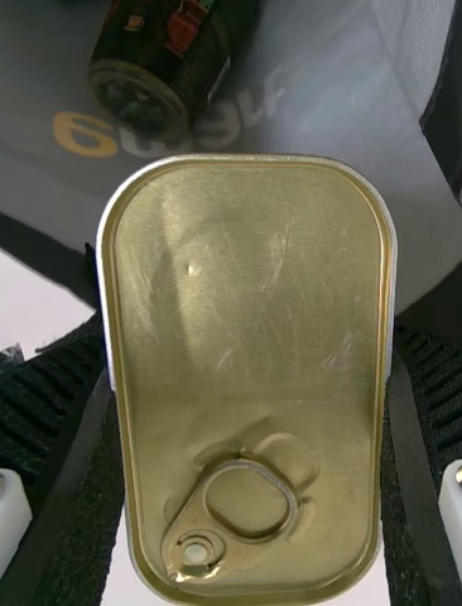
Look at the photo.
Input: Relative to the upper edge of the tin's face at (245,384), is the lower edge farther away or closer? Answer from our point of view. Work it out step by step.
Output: Normal (right, down, forward): x=-0.05, y=0.14, z=-0.99
Result: Farther away.
